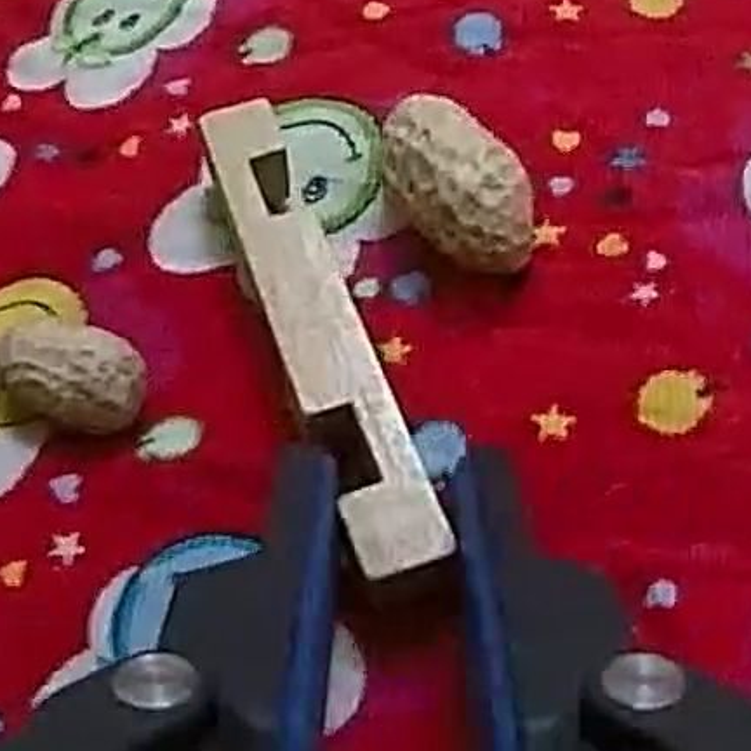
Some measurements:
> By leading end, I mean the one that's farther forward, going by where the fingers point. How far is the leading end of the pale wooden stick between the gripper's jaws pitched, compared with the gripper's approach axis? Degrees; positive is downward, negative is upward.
-32
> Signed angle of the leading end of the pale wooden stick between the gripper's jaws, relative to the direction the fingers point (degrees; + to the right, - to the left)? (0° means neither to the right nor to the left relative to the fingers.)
-24
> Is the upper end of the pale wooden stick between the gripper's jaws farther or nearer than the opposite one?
farther
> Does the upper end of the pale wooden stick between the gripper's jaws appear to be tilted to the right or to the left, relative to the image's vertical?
left
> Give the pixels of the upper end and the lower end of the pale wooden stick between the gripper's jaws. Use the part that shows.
(225, 106) and (425, 569)
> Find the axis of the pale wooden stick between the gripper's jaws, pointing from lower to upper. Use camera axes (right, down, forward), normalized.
(-0.35, -0.77, 0.53)
